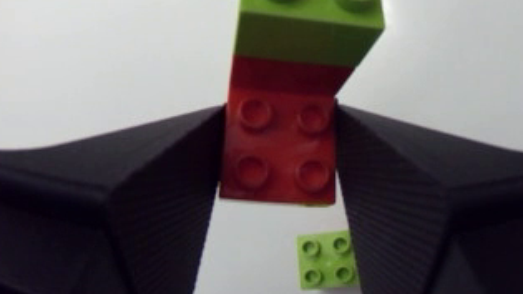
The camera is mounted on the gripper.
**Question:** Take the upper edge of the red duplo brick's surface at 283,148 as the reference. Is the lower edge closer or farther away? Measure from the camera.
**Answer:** Closer.

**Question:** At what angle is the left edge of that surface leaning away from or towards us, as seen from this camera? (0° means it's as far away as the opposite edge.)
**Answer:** 7° towards.

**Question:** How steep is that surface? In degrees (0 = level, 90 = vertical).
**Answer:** 25°.

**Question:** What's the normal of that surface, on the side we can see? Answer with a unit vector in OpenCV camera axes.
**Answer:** (0.07, -0.21, -0.97)

